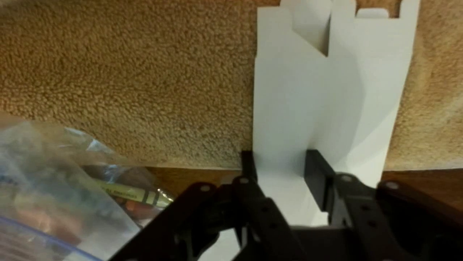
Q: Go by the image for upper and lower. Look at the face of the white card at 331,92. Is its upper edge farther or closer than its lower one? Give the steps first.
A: Normal (right, down, forward): x=0.13, y=0.35, z=-0.93
Result: Closer
